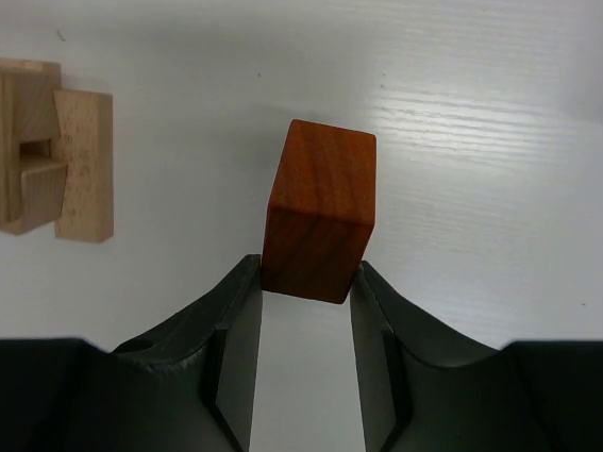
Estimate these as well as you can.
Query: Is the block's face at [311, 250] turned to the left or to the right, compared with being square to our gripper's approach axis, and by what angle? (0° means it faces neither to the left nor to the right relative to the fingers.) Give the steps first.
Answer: Normal (right, down, forward): [-0.08, 0.70, -0.71]
Fingers: [0.01, -0.78, 0.62]
Result: left by 4°
